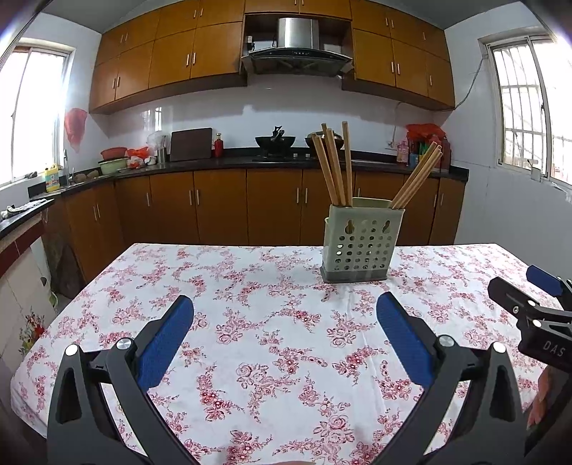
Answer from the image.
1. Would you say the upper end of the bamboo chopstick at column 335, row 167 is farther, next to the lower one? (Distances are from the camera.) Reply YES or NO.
NO
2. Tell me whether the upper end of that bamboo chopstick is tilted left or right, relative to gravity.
Left
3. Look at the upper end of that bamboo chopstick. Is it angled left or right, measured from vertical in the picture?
Left
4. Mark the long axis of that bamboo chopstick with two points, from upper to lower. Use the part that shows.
column 327, row 129 and column 343, row 206
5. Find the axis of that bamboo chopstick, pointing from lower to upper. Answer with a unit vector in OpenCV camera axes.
x=-0.30, y=-0.68, z=-0.67
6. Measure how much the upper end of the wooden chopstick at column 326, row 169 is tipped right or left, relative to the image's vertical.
16° left
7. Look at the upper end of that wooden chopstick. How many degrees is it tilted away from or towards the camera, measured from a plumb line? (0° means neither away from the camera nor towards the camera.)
22° towards the camera
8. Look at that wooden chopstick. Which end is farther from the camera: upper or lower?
The lower end
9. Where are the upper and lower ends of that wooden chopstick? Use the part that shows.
column 314, row 133 and column 336, row 206
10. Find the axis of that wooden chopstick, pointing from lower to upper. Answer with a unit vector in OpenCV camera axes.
x=-0.34, y=-0.72, z=-0.61
